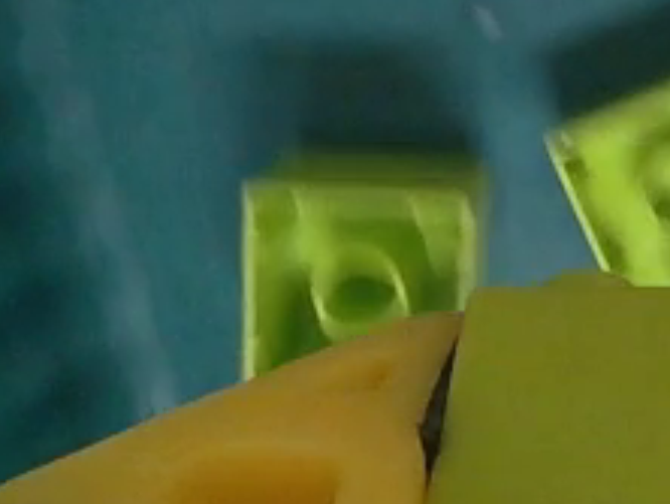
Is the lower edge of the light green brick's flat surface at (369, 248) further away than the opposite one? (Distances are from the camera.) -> Yes.
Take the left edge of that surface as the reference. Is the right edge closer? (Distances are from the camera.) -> Yes.
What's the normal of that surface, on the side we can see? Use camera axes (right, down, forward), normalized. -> [-0.21, 0.45, -0.87]
